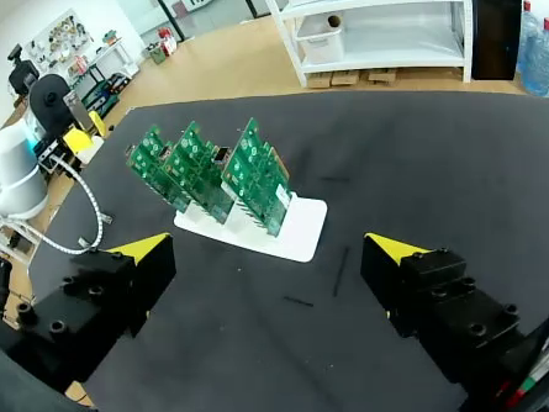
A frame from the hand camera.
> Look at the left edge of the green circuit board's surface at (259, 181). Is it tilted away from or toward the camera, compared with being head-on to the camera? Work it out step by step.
Normal (right, down, forward): [0.86, 0.16, -0.48]
Result: toward
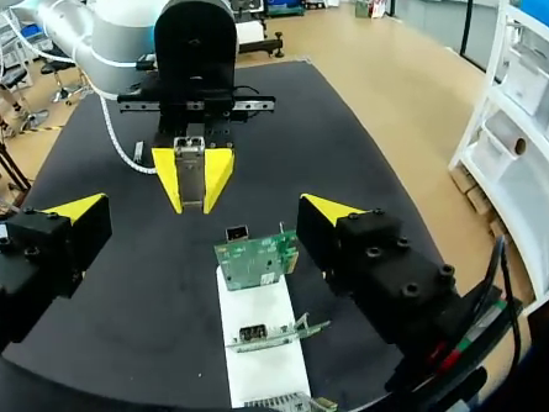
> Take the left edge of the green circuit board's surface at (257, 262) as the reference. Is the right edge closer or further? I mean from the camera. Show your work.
Normal (right, down, forward): [0.27, 0.79, -0.54]
Result: further
